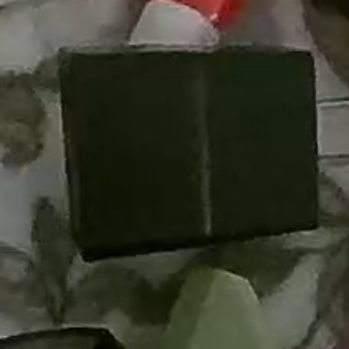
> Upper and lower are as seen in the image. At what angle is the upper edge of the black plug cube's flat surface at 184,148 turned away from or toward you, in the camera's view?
6° toward me
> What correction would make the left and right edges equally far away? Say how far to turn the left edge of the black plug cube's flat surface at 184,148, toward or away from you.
turn it 15° away from me
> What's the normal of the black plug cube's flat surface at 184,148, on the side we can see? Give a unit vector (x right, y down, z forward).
(0.25, 0.12, -0.96)
